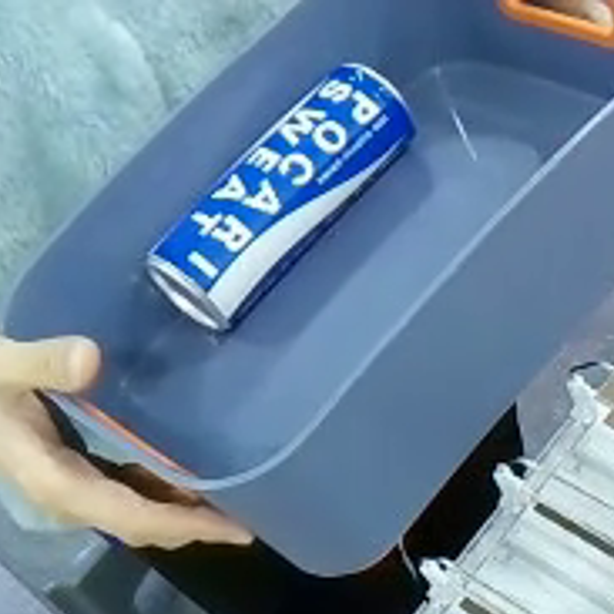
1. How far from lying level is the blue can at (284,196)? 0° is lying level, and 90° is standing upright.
0°
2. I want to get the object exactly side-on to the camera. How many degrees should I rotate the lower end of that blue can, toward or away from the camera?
turn it away from the camera by 17°
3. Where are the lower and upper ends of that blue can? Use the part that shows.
(179,308) and (394,88)
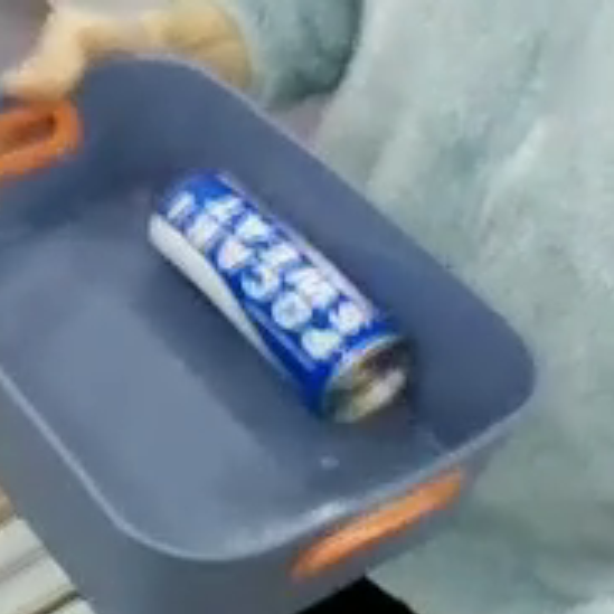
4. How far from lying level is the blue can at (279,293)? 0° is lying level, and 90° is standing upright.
0°
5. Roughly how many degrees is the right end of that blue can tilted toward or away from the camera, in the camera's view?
toward the camera by 29°
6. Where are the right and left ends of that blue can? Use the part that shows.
(388,401) and (166,189)
